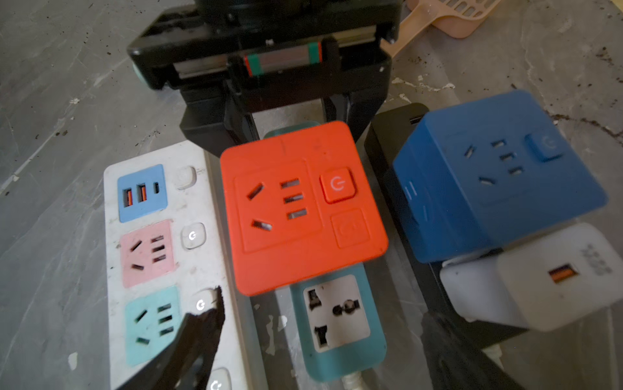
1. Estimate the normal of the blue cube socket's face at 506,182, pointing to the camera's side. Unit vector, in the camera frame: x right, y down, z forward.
x=0.01, y=-0.35, z=-0.94
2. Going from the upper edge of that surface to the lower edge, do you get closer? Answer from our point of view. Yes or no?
Yes.
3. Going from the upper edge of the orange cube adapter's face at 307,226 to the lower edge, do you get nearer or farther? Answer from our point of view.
Nearer.
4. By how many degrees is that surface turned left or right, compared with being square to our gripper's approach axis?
2 degrees left.
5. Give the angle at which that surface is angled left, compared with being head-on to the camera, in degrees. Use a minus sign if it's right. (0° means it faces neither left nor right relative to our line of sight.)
4
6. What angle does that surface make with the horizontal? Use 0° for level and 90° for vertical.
0 degrees.
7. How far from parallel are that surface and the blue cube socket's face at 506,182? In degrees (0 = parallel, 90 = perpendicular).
4 degrees.
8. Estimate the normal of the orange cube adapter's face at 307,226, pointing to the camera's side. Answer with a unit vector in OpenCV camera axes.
x=-0.05, y=-0.32, z=-0.95
